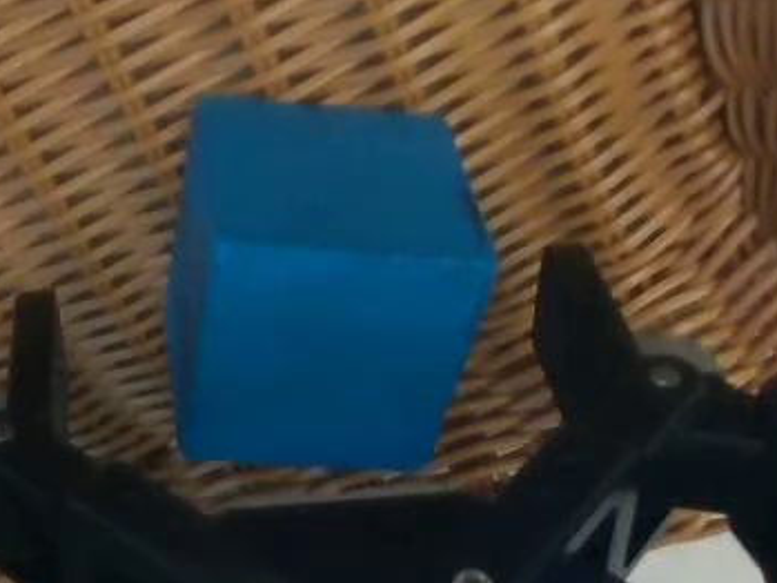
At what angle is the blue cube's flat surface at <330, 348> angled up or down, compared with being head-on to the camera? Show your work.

Normal (right, down, forward): (0.08, 0.59, -0.80)
Result: 39 degrees down

